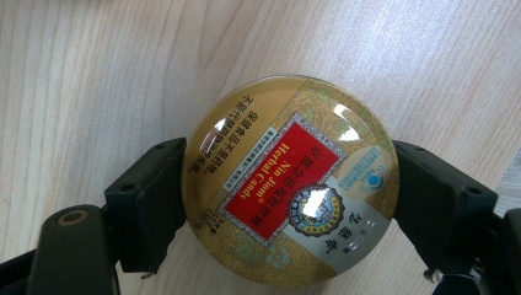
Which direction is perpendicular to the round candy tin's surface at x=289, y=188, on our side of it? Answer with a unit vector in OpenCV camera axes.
[-0.03, 0.16, -0.99]

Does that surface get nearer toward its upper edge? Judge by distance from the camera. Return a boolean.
true

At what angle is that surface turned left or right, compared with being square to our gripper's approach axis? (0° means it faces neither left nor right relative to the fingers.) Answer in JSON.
{"direction": "left", "degrees": 2}

